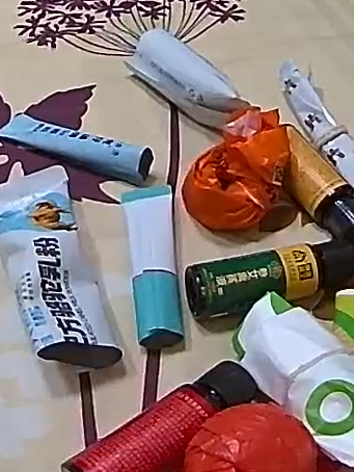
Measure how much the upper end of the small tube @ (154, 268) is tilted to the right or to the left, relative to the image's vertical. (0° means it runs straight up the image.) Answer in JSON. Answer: {"direction": "left", "degrees": 4}
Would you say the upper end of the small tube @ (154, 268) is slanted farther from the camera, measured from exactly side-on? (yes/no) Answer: yes
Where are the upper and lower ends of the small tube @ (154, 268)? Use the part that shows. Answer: (147, 186) and (160, 349)
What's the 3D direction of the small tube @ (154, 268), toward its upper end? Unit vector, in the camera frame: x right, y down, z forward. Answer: x=-0.09, y=-0.71, z=0.70
